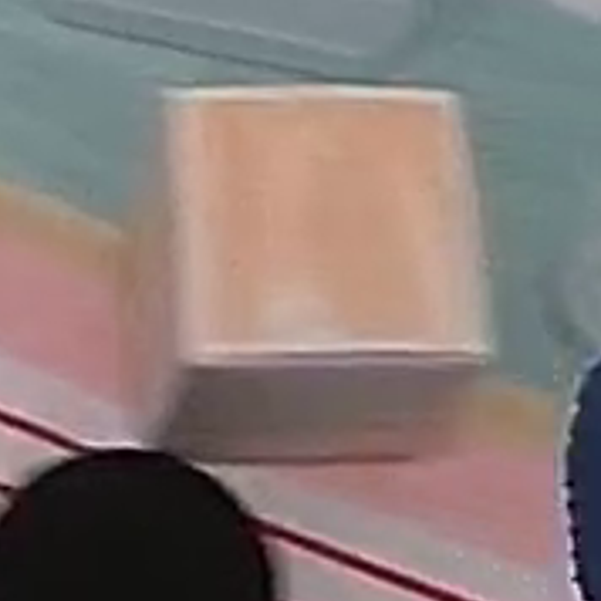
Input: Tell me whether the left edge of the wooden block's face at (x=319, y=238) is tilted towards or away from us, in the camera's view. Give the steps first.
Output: Normal (right, down, forward): (0.20, -0.42, -0.88)
Result: Towards
